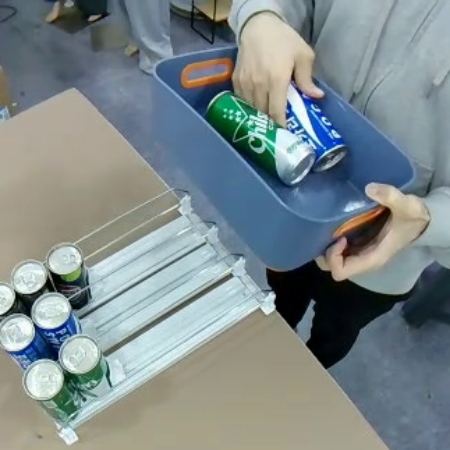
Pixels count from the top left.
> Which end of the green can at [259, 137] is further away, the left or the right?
Left
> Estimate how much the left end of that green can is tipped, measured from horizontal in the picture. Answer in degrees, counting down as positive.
-35
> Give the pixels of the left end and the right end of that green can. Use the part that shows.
[209, 103] and [308, 172]
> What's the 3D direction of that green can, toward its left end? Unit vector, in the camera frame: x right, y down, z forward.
[-0.70, -0.59, 0.41]
